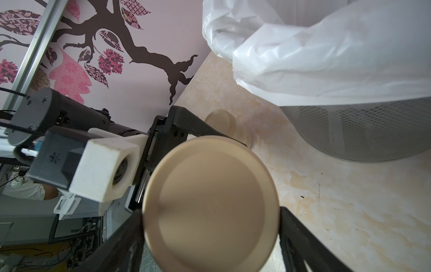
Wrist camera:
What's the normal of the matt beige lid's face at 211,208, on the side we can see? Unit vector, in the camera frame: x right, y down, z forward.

(0.02, -0.13, -0.99)

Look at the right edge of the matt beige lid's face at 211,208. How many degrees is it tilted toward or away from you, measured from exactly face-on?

0 degrees

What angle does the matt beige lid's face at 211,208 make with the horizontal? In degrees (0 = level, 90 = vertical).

41 degrees

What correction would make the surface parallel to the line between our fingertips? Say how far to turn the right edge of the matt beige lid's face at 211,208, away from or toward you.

0 degrees

